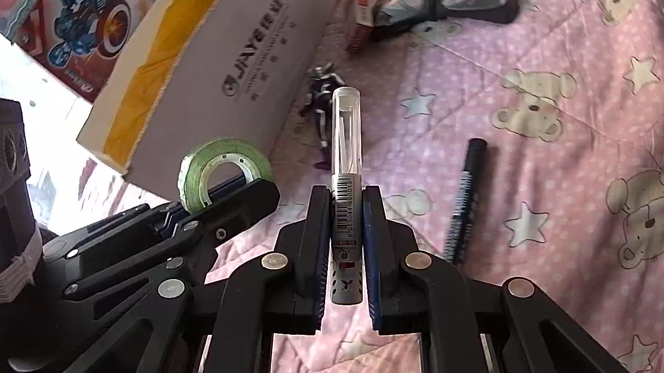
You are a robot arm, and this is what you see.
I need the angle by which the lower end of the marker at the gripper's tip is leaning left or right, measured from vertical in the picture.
left by 1 deg
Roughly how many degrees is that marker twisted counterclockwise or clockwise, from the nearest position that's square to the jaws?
clockwise by 1 deg
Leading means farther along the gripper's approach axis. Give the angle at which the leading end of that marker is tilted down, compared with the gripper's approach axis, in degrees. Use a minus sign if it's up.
-49
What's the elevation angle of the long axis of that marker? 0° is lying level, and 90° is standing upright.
7 deg
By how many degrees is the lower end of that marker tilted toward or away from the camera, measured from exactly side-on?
toward the camera by 13 deg
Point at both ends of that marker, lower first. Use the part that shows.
(346, 304) and (348, 87)
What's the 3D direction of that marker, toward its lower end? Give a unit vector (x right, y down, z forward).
x=-0.02, y=0.97, z=-0.23
